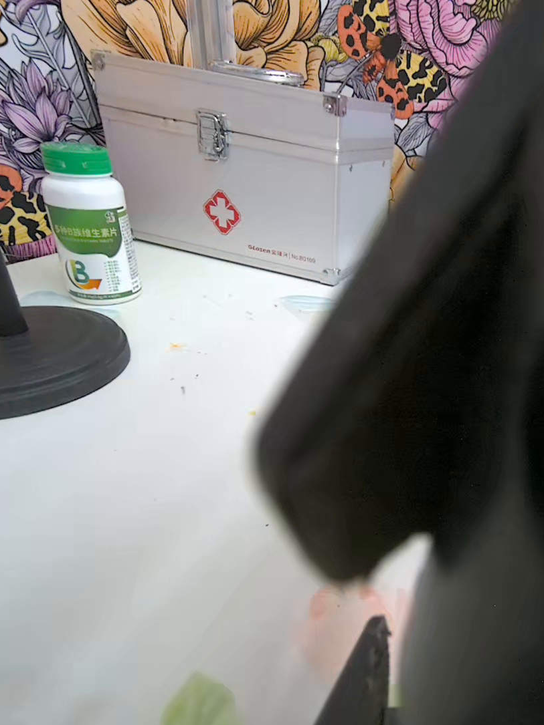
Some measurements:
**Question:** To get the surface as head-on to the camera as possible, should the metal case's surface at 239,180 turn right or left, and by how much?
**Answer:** Turn it 36° right

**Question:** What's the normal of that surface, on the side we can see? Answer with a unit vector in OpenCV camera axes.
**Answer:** (-0.53, 0.40, -0.75)

